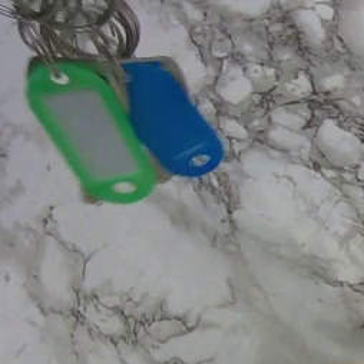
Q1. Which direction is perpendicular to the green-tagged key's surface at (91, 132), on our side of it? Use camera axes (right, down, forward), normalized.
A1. x=0.07, y=0.58, z=-0.81

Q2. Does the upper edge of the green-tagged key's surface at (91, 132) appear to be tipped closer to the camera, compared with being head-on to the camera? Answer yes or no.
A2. yes

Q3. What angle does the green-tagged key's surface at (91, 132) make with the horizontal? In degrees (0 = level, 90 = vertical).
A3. 77 deg

